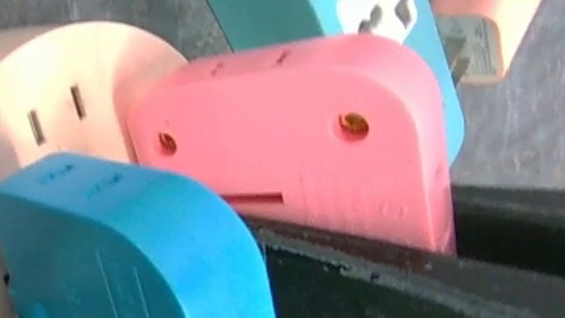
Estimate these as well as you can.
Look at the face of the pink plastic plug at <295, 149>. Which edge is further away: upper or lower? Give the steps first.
Normal (right, down, forward): [-0.33, 0.45, -0.83]
Result: lower
